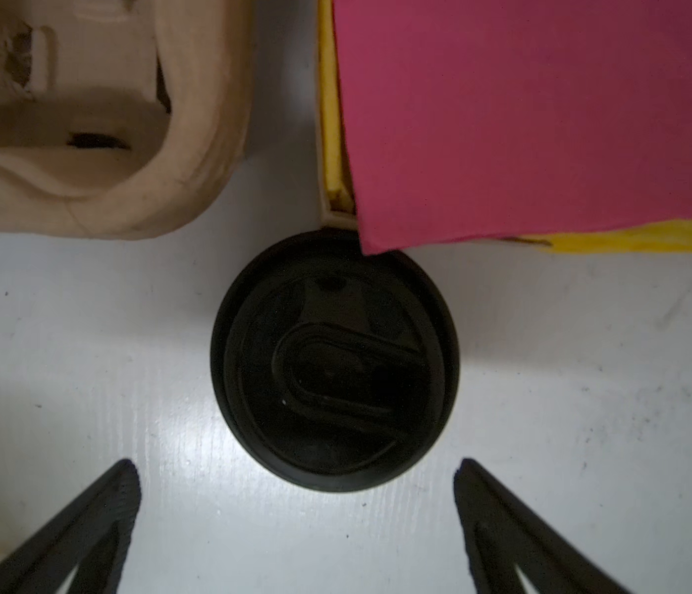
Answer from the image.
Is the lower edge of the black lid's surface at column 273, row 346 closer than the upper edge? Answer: No
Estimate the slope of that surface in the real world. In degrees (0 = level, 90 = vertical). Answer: 6 degrees
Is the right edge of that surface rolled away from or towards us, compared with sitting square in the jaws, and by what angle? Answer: Towards by 8 degrees
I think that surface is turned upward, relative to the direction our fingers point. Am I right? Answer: Yes
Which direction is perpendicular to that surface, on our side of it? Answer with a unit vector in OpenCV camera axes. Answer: x=0.02, y=0.08, z=-1.00
